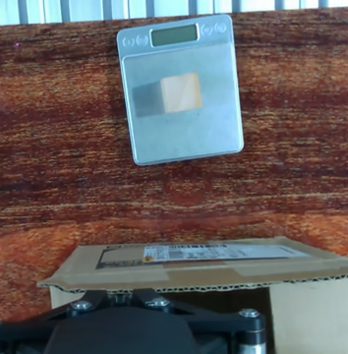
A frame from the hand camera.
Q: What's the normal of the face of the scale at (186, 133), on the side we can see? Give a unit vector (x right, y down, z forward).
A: (0.09, 0.11, -0.99)
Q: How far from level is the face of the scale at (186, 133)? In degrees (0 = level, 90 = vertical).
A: 1 degree.
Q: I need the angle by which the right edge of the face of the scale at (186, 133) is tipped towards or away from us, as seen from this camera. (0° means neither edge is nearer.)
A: 6 degrees away.
